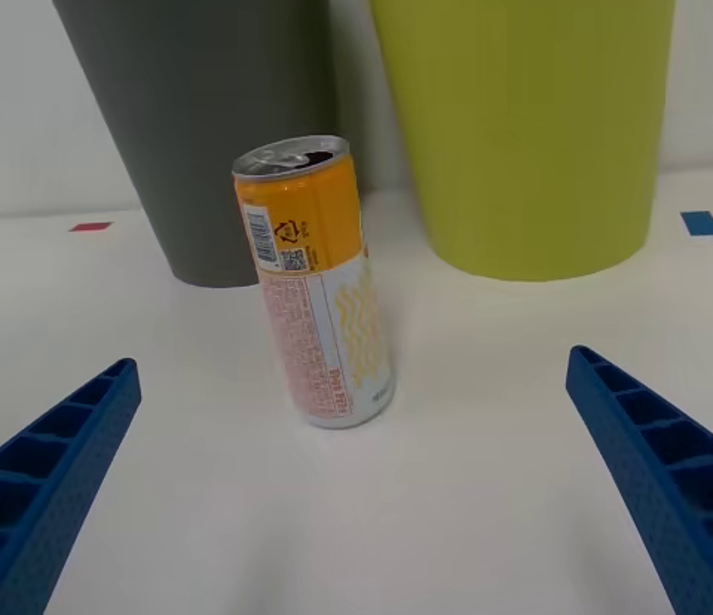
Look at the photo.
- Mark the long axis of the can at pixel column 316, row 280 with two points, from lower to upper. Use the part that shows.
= column 351, row 426 and column 283, row 140
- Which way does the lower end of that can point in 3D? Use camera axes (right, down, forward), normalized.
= x=0.18, y=0.83, z=0.52
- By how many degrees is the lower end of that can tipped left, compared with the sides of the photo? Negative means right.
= -13
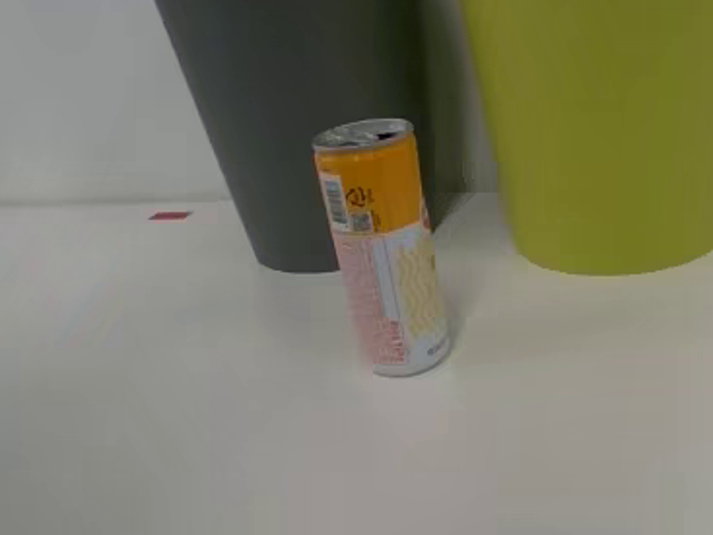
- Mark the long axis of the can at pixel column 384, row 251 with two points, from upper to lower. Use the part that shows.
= column 352, row 123 and column 414, row 374
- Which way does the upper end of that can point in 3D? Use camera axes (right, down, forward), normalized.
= x=-0.24, y=-0.90, z=-0.38
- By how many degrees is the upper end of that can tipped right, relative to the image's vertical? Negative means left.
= -14
